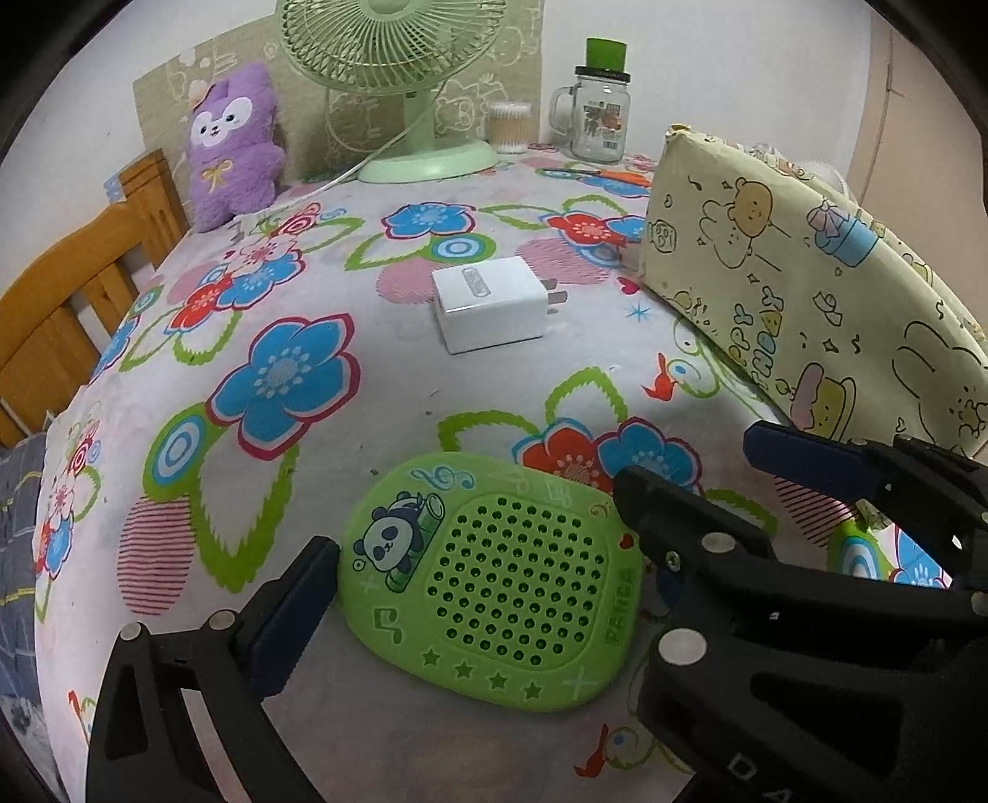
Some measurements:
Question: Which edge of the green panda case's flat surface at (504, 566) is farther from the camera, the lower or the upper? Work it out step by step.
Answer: Normal (right, down, forward): (-0.02, -0.63, -0.78)
Result: upper

